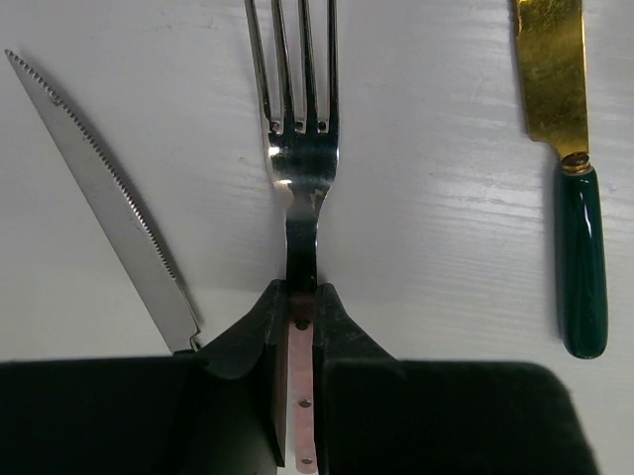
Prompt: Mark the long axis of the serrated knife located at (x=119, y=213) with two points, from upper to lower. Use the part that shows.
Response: (x=23, y=45) and (x=196, y=348)

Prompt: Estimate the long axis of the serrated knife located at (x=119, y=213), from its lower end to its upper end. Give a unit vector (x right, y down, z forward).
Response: x=-0.26, y=-0.85, z=-0.46

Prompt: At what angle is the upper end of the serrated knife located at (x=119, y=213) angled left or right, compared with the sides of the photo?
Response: Left by 30°.

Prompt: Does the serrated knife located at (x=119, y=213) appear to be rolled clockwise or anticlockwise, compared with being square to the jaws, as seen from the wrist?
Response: Anticlockwise.

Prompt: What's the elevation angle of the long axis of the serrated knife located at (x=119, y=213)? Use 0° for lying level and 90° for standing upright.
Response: 0°.

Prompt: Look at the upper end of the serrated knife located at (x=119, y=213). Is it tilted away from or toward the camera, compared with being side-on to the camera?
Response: Toward.

